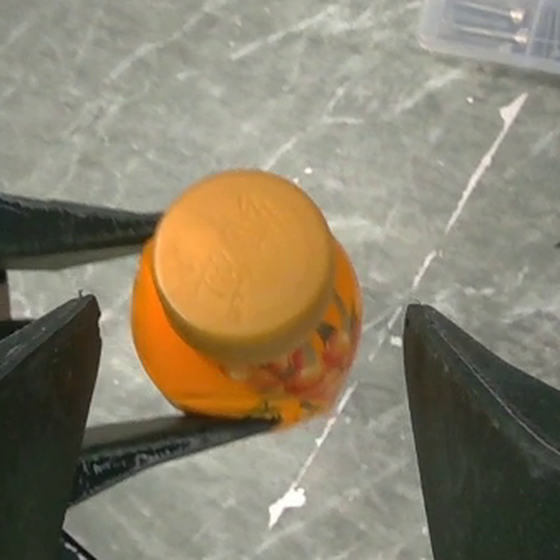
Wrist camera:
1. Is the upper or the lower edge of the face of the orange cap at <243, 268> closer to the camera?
The lower edge.
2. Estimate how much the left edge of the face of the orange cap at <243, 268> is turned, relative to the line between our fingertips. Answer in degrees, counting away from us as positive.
3
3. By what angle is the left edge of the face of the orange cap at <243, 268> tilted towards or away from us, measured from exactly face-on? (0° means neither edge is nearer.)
6° away from us.
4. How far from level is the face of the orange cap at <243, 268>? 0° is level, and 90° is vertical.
19°.
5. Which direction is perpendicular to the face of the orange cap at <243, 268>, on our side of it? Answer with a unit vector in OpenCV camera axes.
[-0.06, -0.19, -0.98]
